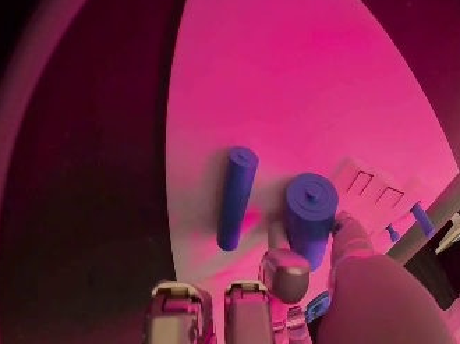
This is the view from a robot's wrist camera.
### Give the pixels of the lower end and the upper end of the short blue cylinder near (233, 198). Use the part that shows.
(224, 250) and (246, 147)

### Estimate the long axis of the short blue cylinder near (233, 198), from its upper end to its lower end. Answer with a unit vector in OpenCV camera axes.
(-0.20, 0.83, 0.53)

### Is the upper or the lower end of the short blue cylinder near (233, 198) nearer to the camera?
upper

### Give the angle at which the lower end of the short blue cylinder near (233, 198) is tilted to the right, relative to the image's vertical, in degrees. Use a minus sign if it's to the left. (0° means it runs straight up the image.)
-12

